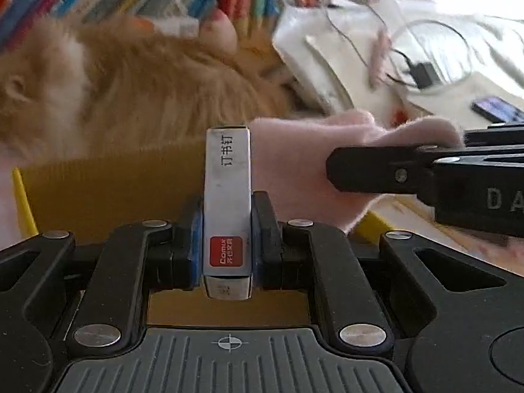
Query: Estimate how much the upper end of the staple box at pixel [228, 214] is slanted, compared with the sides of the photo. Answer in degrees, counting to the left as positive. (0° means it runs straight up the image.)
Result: 0
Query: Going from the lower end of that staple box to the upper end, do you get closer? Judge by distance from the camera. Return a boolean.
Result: False
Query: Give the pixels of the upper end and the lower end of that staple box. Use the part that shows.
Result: [228, 127] and [228, 301]
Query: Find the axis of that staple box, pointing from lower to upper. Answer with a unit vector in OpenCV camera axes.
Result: x=-0.05, y=-0.86, z=0.51
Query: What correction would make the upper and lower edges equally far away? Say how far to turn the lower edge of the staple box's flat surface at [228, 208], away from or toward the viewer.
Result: Turn it 29 degrees away from the viewer.
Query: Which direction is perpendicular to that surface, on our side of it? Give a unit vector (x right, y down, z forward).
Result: x=0.02, y=-0.51, z=-0.86
